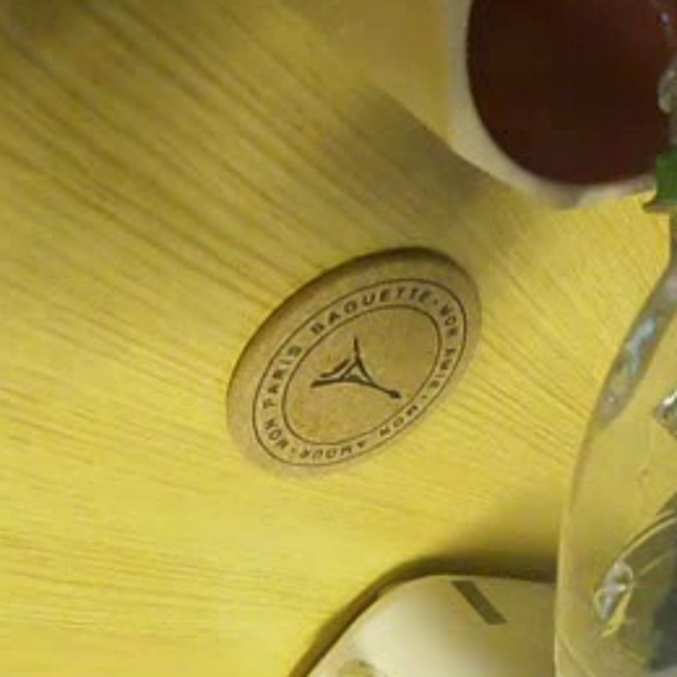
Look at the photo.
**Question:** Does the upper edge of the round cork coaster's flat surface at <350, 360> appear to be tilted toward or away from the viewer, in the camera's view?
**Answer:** Toward

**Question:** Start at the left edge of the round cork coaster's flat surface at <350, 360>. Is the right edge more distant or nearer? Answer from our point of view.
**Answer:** More distant

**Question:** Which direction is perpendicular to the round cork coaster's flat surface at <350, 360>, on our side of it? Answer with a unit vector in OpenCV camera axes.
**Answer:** x=0.53, y=0.48, z=-0.70

